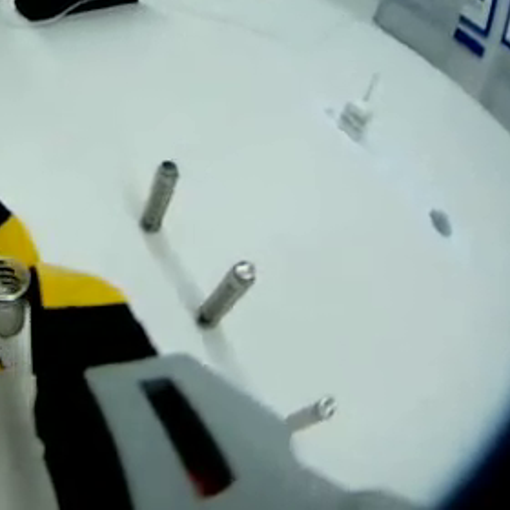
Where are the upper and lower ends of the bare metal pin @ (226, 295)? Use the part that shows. (251, 264) and (200, 324)
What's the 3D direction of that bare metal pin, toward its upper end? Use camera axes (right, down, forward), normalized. x=0.42, y=-0.56, z=-0.71
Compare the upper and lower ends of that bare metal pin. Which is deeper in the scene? The lower end.
